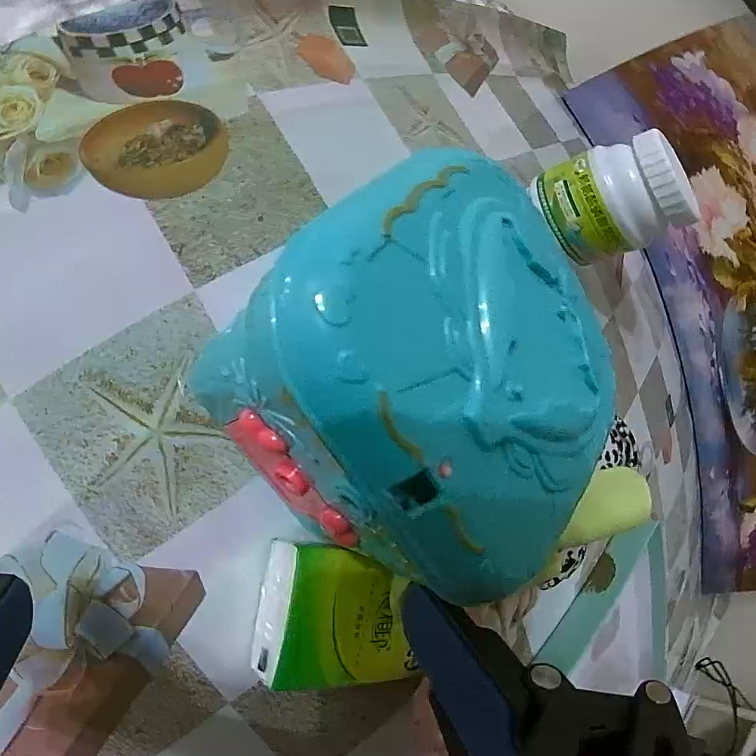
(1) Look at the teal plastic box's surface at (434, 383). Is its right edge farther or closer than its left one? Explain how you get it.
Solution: Normal (right, down, forward): [0.52, -0.09, -0.85]
Result: Farther.
